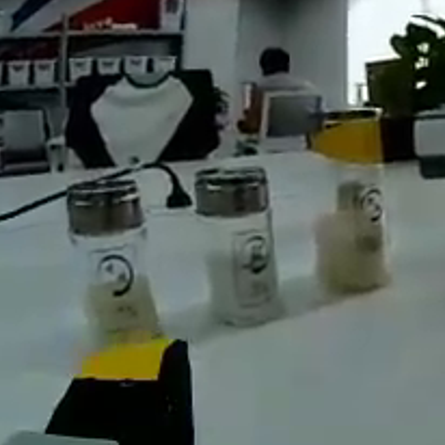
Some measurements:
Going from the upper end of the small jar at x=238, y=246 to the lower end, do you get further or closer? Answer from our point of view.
further
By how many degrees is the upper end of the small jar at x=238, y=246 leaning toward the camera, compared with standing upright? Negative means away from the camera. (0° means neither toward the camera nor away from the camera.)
-4
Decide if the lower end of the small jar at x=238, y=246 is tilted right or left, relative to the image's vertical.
right
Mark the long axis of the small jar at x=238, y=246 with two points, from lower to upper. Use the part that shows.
x=252, y=325 and x=228, y=166
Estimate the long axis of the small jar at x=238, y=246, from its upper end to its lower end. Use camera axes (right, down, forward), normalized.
x=0.12, y=0.98, z=0.16
